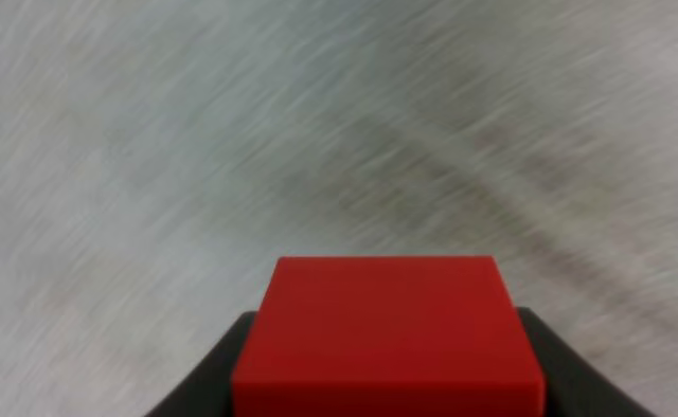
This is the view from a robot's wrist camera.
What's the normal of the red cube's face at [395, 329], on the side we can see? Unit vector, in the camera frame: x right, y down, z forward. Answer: [-0.02, -0.94, -0.33]
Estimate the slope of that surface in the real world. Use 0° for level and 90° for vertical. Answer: 79 deg
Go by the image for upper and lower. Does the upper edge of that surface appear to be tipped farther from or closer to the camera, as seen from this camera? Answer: farther from the camera
